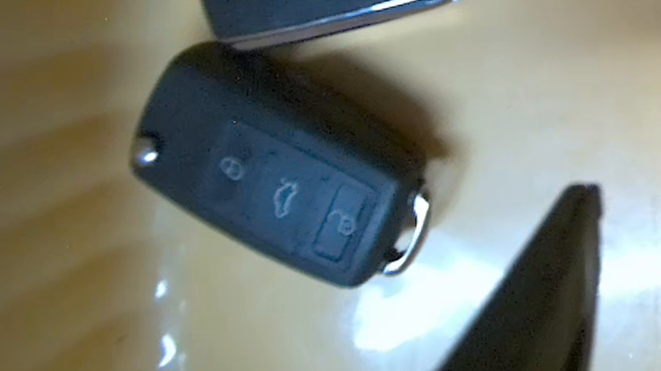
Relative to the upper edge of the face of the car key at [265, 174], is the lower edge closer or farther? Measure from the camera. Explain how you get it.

Normal (right, down, forward): (-0.52, 0.36, -0.78)
Result: farther

